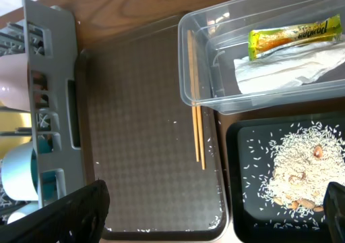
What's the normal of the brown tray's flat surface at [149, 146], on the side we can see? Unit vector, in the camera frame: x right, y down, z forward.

[-0.48, -0.03, -0.88]

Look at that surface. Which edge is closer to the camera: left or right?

right

